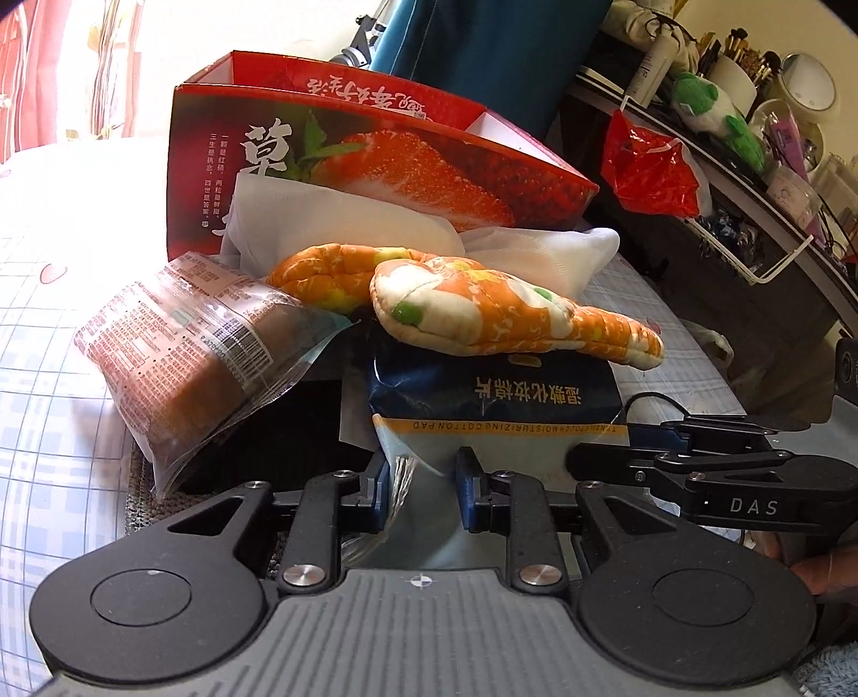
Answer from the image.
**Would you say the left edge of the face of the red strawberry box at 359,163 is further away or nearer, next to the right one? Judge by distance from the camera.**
nearer

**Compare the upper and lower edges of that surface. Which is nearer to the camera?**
upper

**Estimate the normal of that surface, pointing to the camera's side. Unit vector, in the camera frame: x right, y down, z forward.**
x=0.31, y=0.72, z=-0.63

